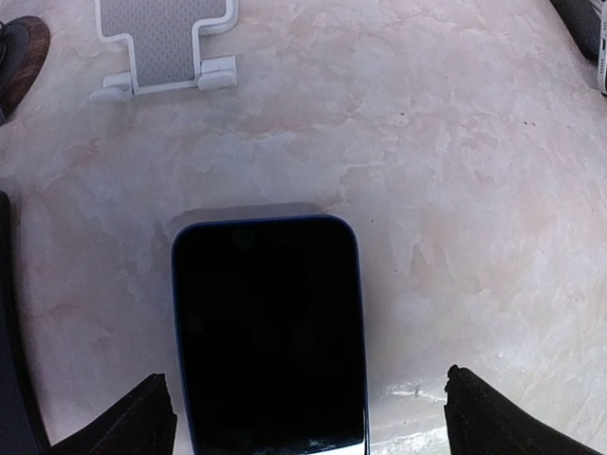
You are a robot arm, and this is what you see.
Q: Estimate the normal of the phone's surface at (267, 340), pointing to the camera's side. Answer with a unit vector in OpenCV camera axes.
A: (0.08, -0.14, -0.99)
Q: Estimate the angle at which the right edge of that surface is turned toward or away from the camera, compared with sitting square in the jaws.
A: 6 degrees away
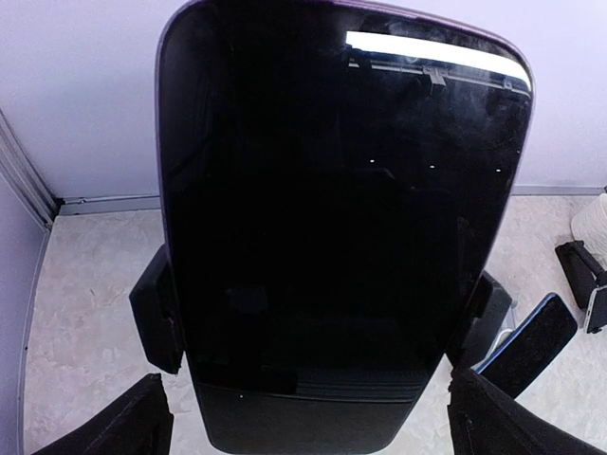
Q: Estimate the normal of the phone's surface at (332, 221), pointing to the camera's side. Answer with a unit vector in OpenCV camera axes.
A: (-0.01, 0.41, -0.91)
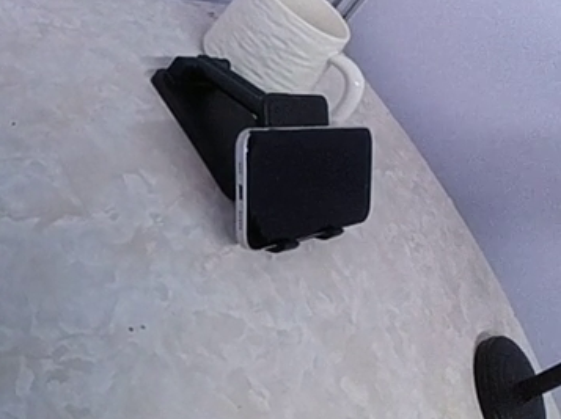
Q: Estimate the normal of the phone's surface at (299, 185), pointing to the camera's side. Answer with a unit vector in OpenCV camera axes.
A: (0.77, 0.13, -0.62)
